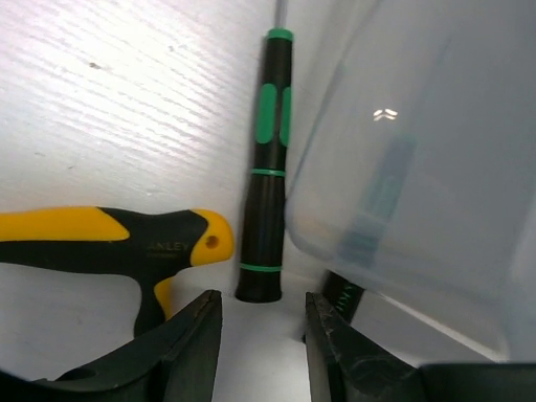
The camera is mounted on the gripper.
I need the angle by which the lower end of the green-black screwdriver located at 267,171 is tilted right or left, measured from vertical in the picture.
5 degrees left
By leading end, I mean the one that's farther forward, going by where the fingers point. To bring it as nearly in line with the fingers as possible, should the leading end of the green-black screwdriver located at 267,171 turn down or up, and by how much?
Turn it 45 degrees down
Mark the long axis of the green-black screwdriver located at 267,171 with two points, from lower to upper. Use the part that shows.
256,303 and 280,23
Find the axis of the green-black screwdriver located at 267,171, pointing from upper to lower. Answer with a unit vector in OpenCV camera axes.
(-0.09, 1.00, -0.03)
